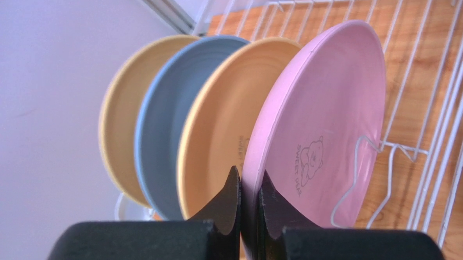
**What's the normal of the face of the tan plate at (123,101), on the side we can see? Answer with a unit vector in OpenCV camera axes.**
x=0.73, y=0.09, z=-0.68

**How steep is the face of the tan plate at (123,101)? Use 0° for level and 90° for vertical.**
84 degrees

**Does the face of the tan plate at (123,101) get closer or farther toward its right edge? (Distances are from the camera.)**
Farther

